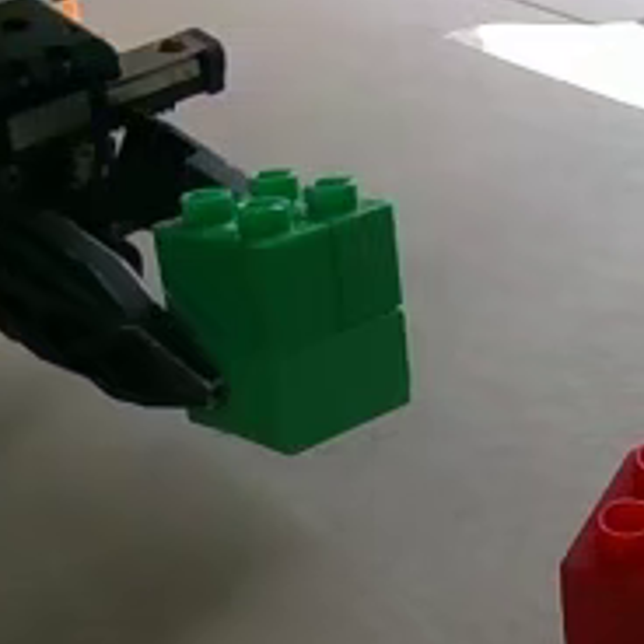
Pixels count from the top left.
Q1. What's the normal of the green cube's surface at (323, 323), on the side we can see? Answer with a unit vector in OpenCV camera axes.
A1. [0.49, 0.29, -0.82]

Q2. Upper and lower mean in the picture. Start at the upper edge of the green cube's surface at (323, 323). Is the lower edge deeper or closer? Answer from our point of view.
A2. deeper

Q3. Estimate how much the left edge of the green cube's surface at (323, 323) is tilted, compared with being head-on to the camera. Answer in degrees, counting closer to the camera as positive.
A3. 31

